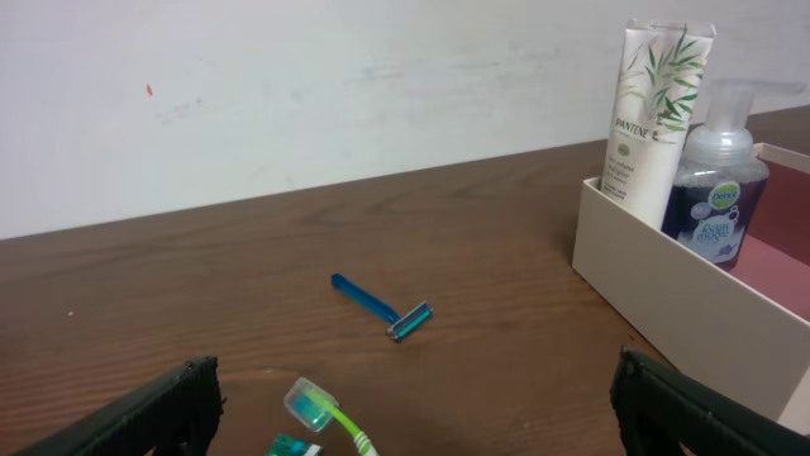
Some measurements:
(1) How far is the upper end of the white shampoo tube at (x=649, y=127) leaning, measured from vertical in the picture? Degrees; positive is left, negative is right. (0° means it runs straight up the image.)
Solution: -12
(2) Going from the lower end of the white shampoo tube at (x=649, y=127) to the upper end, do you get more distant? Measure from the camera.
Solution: no
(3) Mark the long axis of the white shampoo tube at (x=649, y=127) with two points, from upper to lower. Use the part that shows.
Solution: (x=672, y=18) and (x=629, y=224)
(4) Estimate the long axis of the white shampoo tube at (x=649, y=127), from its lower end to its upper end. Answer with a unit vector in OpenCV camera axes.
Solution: [-0.05, -0.89, -0.45]
